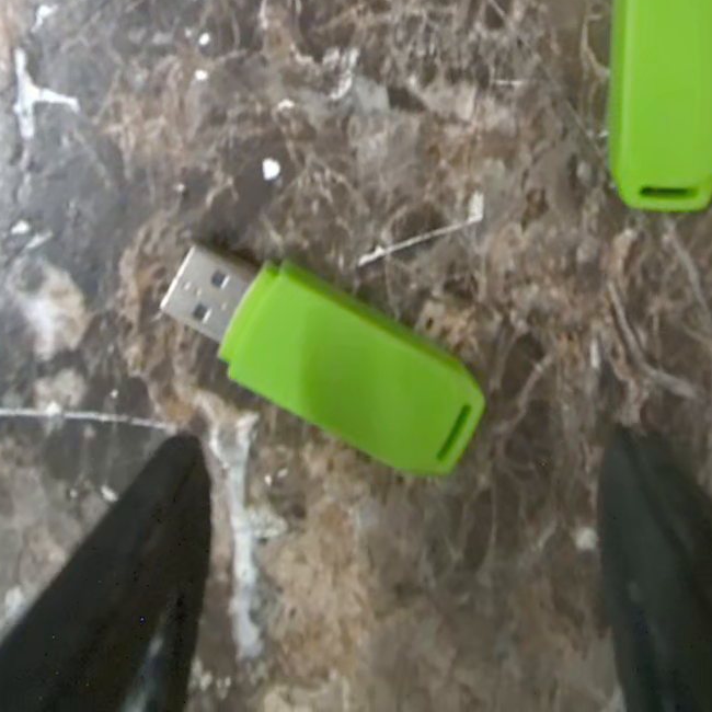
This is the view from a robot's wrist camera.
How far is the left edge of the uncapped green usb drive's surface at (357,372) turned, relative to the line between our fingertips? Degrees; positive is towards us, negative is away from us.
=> 4
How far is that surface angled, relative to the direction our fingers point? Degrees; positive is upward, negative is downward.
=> 26
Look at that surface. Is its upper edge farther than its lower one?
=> No
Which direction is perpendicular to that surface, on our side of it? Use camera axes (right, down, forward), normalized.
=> (0.00, 0.38, -0.93)
